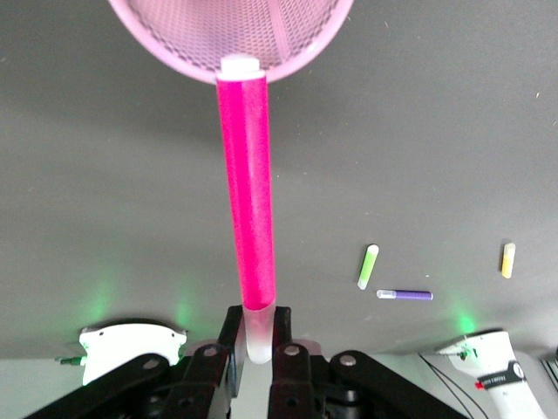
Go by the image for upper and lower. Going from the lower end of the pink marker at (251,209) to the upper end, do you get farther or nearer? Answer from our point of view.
nearer
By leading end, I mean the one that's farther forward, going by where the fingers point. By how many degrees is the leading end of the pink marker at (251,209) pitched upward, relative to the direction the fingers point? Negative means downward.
-60
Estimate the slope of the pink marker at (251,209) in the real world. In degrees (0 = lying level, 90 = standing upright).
19 degrees
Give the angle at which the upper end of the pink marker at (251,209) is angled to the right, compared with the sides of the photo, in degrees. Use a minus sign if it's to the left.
-5
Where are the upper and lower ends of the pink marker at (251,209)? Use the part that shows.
(237,54) and (265,362)
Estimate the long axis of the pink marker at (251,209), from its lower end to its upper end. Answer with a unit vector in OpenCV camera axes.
(-0.03, -0.83, -0.56)
